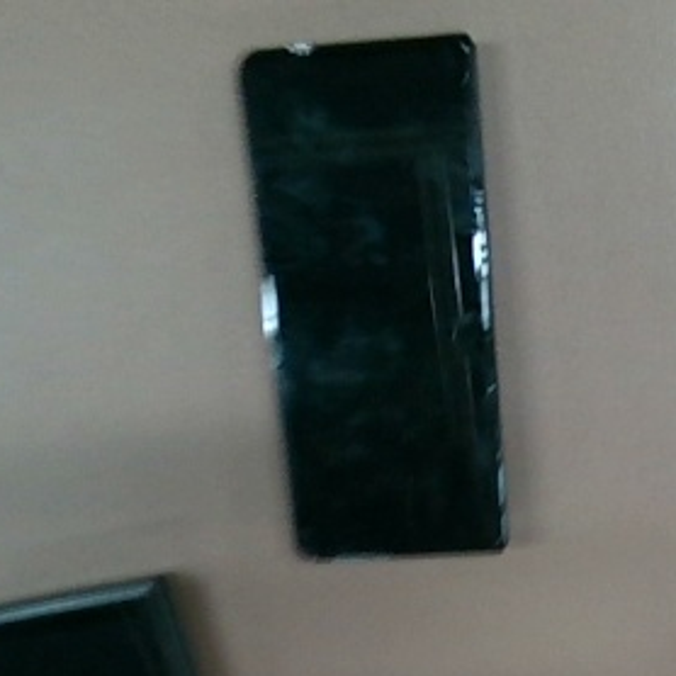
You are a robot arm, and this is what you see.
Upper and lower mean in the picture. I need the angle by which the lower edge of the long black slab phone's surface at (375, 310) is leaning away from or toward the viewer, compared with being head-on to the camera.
1° away
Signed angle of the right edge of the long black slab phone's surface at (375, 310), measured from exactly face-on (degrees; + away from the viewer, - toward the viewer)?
-9
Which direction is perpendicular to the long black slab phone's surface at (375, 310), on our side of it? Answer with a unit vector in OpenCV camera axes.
x=-0.19, y=0.04, z=-0.98
